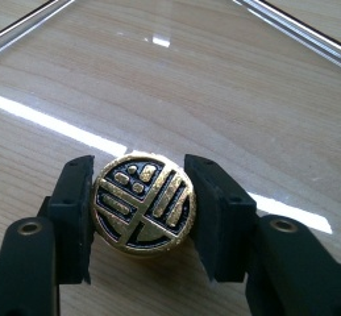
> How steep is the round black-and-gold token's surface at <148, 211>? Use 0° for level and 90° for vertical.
4 deg
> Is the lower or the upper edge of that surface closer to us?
lower
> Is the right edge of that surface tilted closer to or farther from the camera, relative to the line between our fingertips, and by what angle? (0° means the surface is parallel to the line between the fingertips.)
5 deg closer
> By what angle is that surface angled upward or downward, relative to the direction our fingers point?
37 deg up
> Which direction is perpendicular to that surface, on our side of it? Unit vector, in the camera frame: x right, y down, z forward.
(0.10, -0.34, -0.94)
